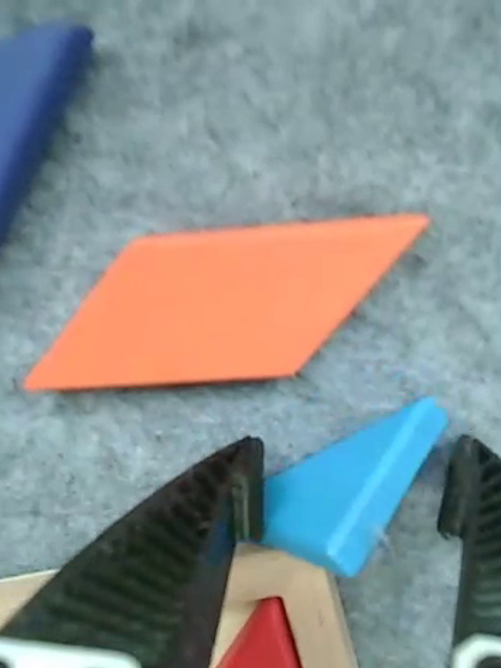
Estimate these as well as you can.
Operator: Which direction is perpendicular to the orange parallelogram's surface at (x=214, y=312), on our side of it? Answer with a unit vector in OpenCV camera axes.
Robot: x=-0.16, y=0.23, z=-0.96
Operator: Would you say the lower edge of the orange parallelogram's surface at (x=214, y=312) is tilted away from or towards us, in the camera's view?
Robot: away from us
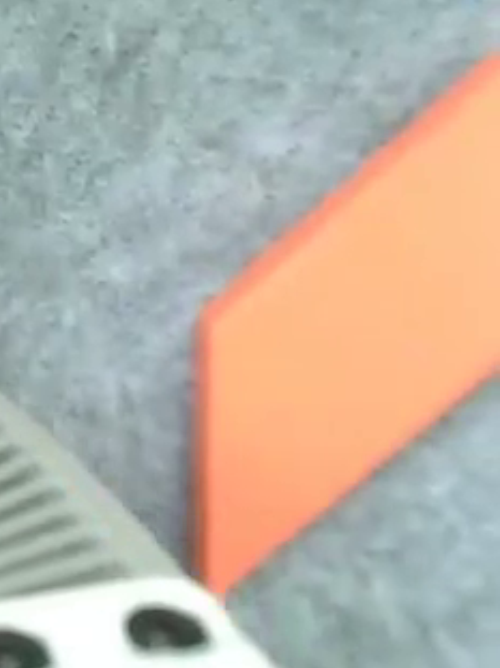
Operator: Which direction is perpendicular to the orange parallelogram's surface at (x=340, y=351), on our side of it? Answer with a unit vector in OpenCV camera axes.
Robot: x=0.20, y=0.23, z=-0.95
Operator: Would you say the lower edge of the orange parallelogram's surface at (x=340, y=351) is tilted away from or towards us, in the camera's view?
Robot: away from us
